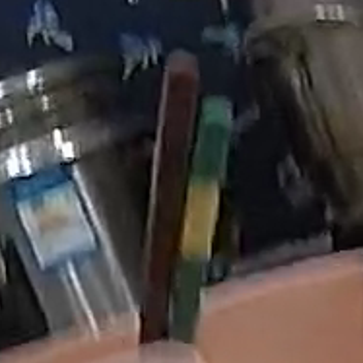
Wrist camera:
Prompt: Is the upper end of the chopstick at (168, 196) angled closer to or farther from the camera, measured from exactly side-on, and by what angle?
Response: 18° closer

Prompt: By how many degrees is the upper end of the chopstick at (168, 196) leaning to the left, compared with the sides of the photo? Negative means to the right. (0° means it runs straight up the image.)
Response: -6

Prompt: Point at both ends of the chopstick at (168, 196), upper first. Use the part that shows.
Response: (185, 51) and (153, 343)

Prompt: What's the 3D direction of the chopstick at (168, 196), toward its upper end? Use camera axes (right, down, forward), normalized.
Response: x=0.09, y=-0.95, z=-0.29

